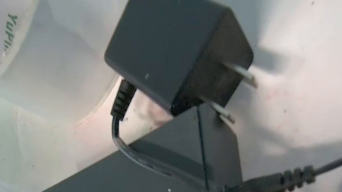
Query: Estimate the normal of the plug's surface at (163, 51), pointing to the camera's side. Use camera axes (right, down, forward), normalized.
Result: x=-0.54, y=-0.44, z=-0.72
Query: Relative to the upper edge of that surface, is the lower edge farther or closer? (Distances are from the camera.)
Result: closer
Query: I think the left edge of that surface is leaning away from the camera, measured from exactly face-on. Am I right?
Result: yes
